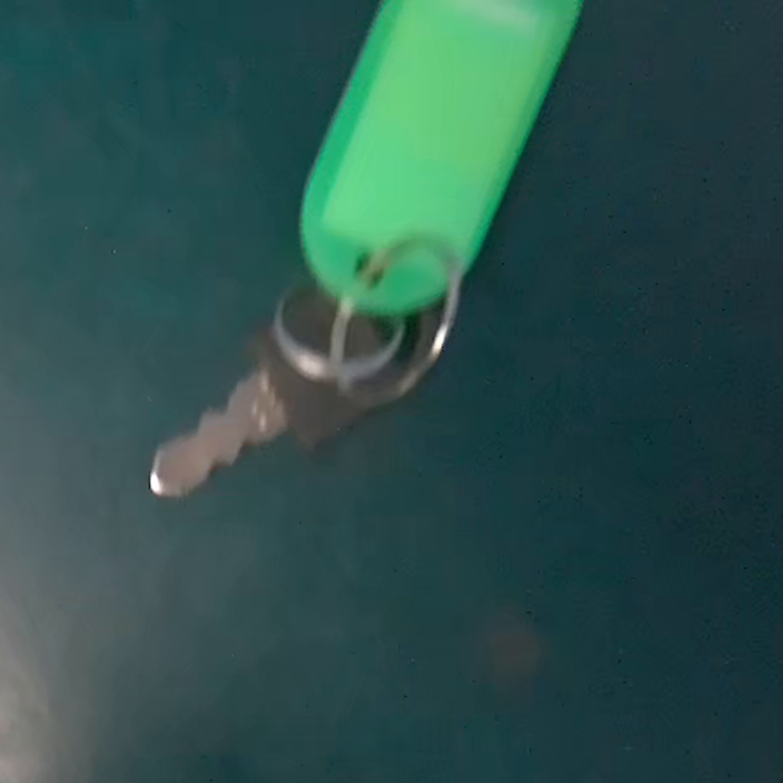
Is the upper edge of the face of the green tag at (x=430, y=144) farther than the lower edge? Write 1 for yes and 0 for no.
1
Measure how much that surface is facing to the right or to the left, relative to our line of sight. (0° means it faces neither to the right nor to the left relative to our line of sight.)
To the right by 21°
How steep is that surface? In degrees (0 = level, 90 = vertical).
4°
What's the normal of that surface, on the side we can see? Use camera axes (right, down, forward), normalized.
[0.33, -0.20, -0.92]
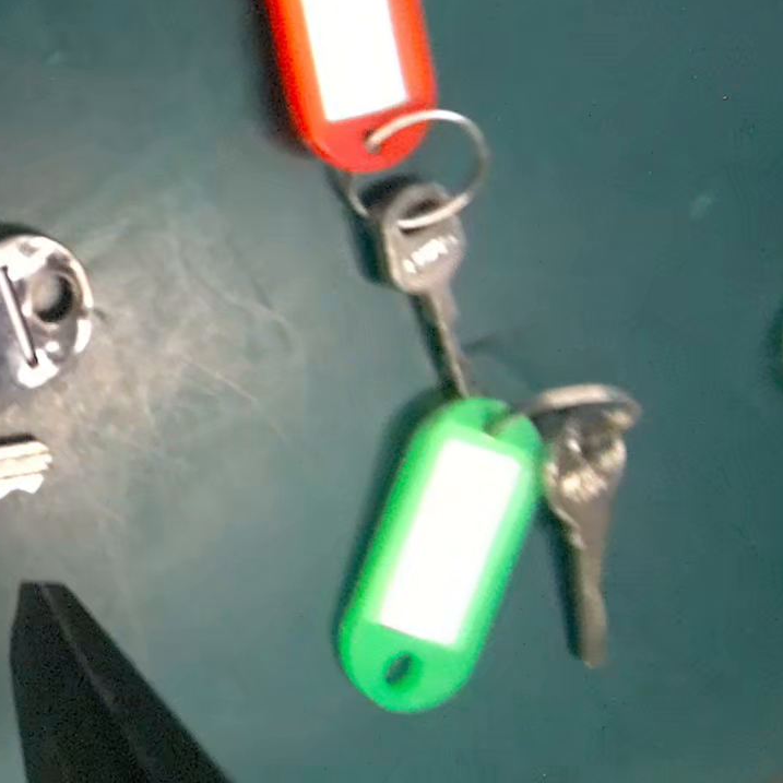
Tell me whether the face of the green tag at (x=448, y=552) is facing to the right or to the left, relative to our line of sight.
To the right
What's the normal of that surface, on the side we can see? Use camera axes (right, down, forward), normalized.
[0.65, 0.30, -0.70]
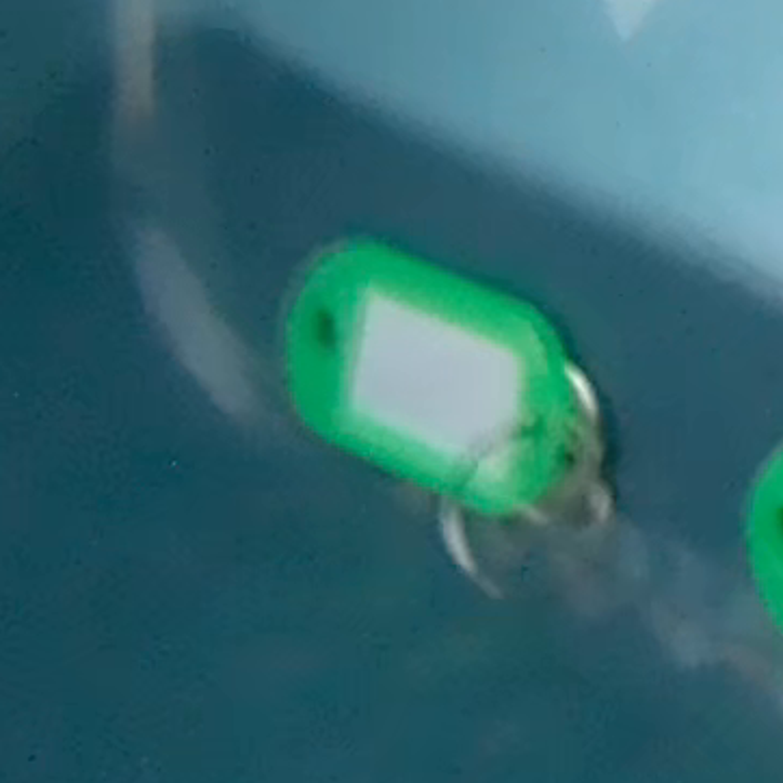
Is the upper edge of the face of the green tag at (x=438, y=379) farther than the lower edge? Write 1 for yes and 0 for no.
0
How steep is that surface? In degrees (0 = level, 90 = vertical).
4°
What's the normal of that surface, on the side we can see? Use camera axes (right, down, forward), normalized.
[-0.77, 0.34, -0.55]
